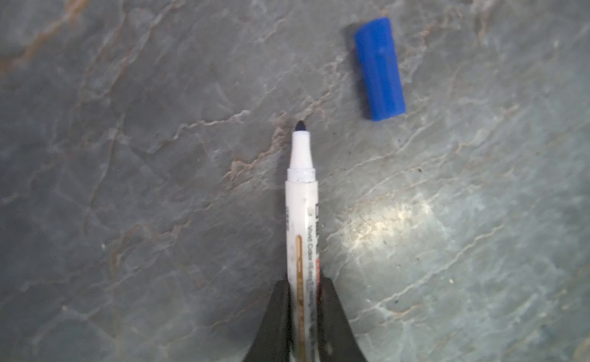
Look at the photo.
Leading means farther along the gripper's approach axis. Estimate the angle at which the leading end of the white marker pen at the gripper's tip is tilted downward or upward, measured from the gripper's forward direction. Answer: Up by 65°.
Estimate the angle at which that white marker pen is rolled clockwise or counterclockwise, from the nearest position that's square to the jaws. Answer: CCW by 1°.
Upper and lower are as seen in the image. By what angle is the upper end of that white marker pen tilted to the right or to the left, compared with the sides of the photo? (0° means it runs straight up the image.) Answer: Left by 1°.
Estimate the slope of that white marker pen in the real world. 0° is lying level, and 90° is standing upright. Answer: 4°.
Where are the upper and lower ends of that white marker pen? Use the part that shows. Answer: column 300, row 121 and column 303, row 361
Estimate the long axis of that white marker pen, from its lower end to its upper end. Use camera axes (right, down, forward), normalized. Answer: (-0.01, -1.00, -0.05)
